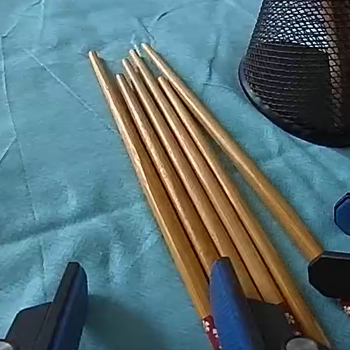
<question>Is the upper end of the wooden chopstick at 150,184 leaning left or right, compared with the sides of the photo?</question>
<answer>left</answer>
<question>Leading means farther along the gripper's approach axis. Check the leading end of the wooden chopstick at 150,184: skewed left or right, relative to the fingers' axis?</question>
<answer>left</answer>
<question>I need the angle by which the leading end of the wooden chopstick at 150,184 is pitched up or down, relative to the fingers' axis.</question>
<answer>36 deg up</answer>
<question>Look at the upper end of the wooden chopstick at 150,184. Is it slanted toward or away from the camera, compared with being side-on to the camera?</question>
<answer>away</answer>
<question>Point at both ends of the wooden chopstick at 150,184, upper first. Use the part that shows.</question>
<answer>90,51 and 211,316</answer>
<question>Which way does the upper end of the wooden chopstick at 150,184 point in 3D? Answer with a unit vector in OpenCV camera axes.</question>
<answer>(-0.38, -0.75, 0.54)</answer>
